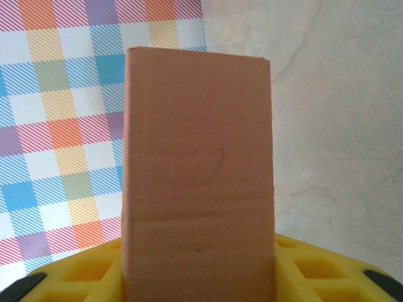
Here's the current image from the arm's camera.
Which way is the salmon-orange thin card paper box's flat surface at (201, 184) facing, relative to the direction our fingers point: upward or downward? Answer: Up
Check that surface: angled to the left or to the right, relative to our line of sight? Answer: Right
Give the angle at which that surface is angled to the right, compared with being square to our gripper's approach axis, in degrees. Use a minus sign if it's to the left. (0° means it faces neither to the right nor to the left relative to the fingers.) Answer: 12
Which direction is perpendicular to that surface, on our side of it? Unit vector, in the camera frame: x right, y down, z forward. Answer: (0.18, -0.06, -0.98)
